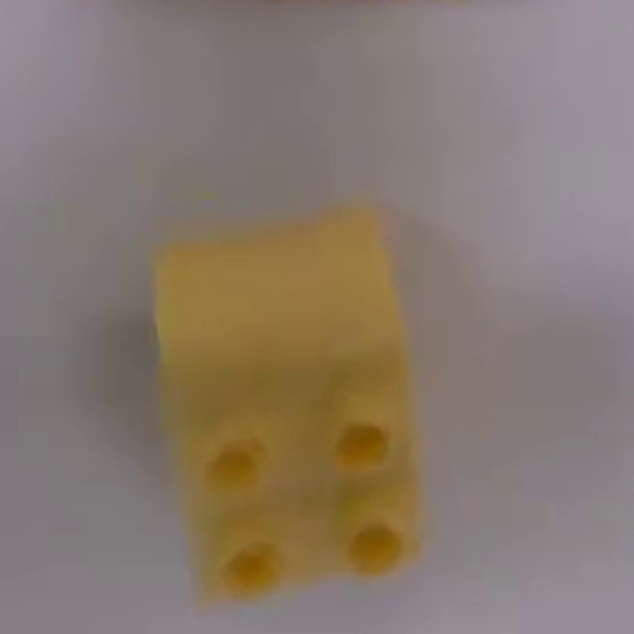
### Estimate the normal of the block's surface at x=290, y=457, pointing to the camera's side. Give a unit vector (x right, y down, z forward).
x=0.22, y=0.46, z=-0.86

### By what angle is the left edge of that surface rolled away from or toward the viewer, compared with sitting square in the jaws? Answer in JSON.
{"direction": "toward", "degrees": 9}

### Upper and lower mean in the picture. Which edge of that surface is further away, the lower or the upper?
The lower edge

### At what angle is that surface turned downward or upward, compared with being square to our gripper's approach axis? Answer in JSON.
{"direction": "up", "degrees": 10}

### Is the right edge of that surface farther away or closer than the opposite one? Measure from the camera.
Farther away

